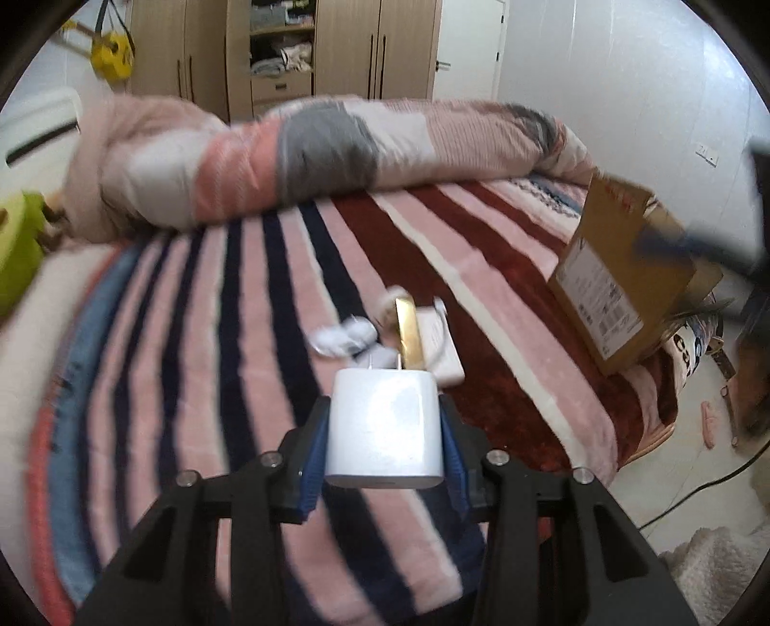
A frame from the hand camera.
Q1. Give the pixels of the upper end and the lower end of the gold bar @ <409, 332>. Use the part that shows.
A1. <404, 294> and <414, 371>

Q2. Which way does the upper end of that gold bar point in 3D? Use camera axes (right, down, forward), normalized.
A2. [-0.09, -0.90, 0.43]

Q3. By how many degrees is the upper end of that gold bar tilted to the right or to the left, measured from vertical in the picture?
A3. 7° left.

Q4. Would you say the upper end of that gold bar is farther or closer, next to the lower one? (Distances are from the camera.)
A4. Farther.

